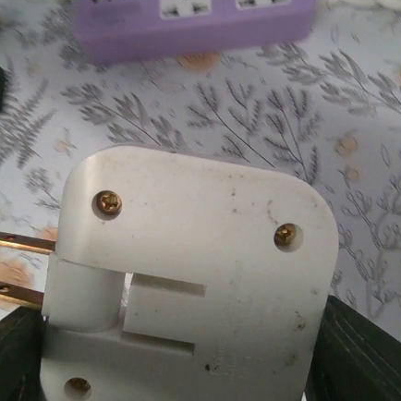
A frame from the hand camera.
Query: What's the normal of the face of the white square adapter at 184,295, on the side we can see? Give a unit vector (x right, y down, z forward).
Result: x=0.04, y=0.17, z=-0.98
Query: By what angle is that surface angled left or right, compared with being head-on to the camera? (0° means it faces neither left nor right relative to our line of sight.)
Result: 0°
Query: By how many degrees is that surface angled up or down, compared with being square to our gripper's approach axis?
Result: up by 18°
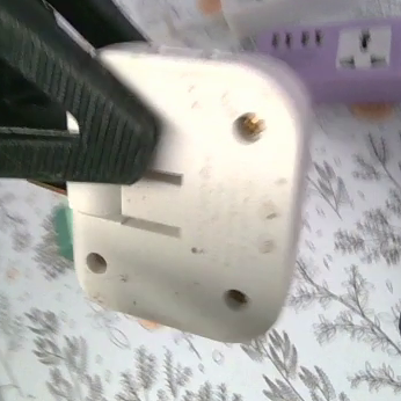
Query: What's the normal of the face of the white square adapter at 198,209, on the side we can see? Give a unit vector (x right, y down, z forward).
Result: x=-0.35, y=0.38, z=-0.86
